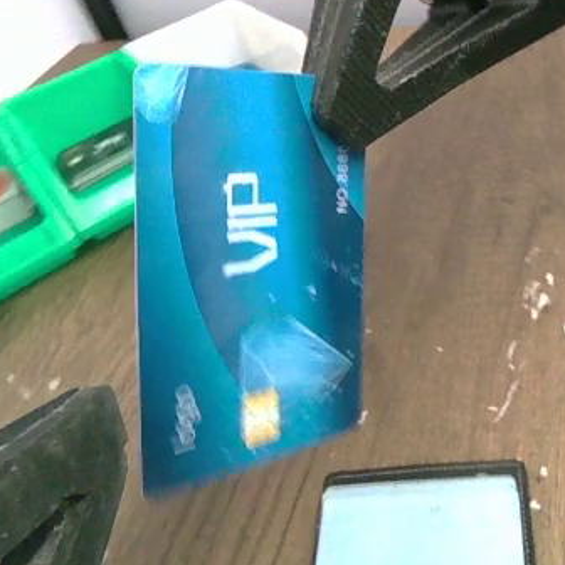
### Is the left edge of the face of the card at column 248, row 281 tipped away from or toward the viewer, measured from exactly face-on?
toward

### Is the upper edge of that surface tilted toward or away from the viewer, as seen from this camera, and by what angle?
14 deg toward

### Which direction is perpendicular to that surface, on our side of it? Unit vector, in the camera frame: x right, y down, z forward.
[0.51, 0.22, -0.83]

